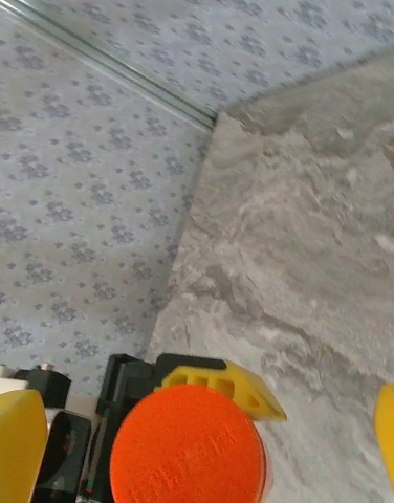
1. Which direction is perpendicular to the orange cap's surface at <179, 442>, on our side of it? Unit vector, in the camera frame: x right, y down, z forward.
[-0.11, -0.42, -0.90]
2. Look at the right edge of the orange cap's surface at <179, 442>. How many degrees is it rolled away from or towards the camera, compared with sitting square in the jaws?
4° towards
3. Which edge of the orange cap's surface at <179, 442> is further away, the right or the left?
left
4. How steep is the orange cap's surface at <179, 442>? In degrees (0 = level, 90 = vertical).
46°
